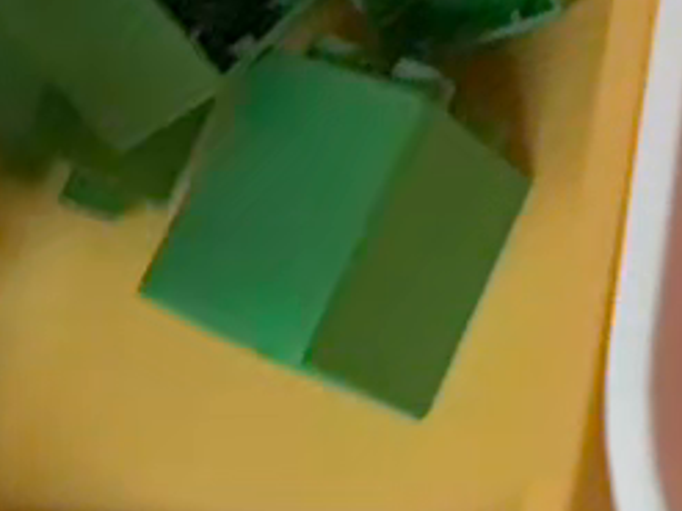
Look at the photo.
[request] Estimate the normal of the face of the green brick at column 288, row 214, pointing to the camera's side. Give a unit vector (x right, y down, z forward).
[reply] (-0.52, -0.34, -0.79)
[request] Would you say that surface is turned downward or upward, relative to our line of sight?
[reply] upward
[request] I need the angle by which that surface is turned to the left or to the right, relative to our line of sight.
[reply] to the left by 35°
